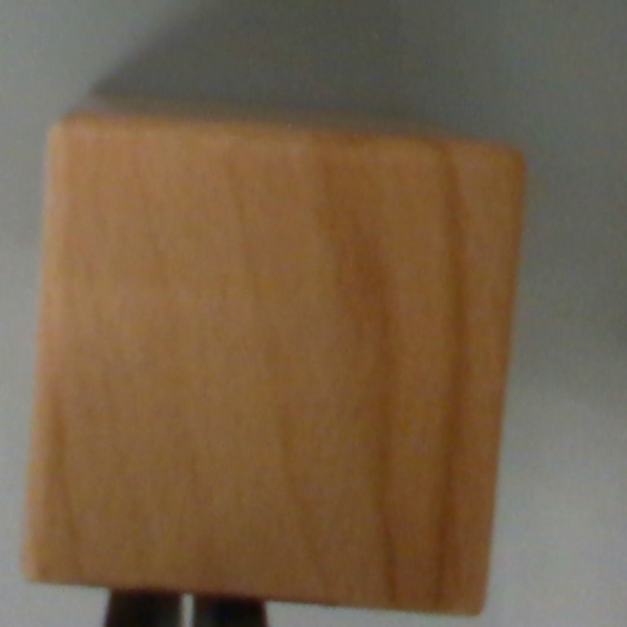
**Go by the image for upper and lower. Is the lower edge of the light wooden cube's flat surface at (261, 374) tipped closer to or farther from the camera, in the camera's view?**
farther

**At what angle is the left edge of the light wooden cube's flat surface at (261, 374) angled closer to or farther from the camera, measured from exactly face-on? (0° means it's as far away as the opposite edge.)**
1° closer

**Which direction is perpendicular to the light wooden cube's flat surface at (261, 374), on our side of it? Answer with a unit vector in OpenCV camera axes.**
(0.05, 0.21, -0.98)

